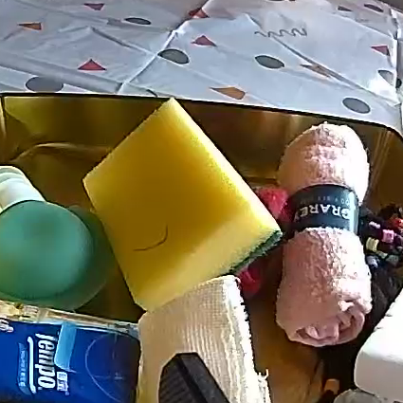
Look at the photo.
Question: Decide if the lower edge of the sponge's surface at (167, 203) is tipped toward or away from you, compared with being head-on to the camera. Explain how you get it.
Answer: Normal (right, down, forward): (-0.49, -0.52, -0.70)
Result: toward

